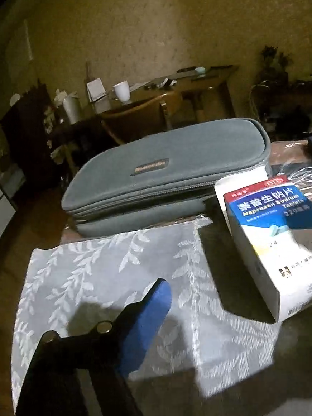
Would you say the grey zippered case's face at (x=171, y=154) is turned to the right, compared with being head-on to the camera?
no

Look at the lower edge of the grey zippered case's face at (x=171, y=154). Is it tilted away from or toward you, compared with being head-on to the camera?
toward

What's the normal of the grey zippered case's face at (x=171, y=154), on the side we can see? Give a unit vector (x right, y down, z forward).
[-0.37, -0.69, -0.62]

